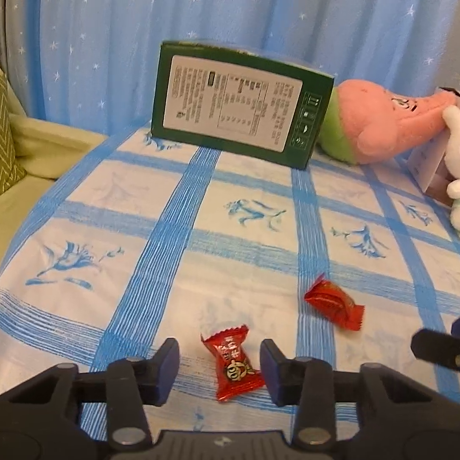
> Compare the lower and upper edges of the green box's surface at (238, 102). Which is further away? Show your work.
Normal (right, down, forward): x=-0.11, y=0.54, z=-0.83
Result: the lower edge
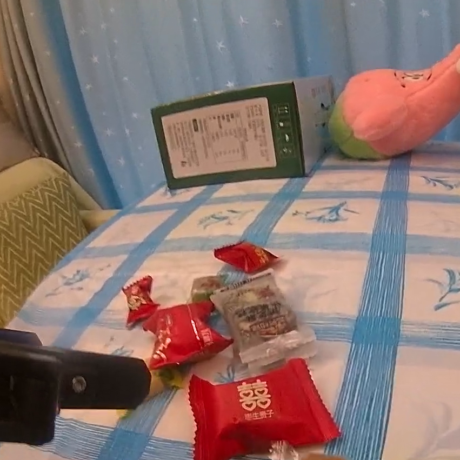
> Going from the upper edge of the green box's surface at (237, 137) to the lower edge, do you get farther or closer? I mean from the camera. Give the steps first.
Normal (right, down, forward): x=-0.38, y=0.39, z=-0.84
Result: farther
